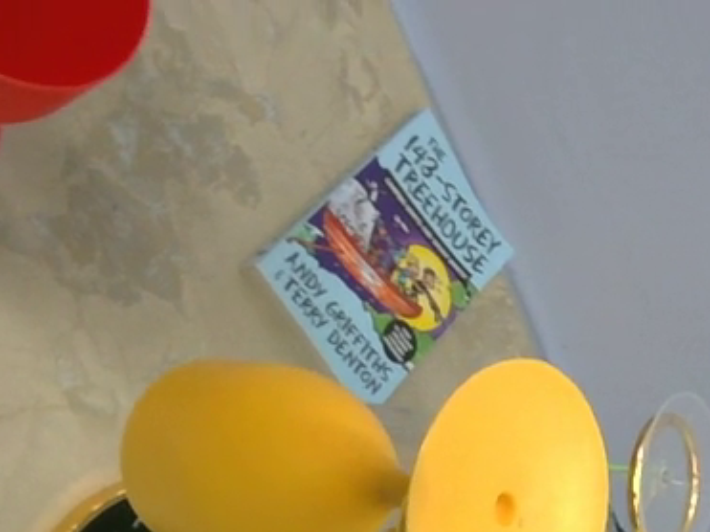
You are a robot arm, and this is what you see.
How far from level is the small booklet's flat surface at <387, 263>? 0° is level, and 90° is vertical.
3 degrees.
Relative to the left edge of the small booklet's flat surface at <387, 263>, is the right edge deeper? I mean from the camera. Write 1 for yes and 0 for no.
1
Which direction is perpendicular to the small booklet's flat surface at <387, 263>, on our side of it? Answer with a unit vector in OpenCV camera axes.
[0.61, -0.15, -0.78]
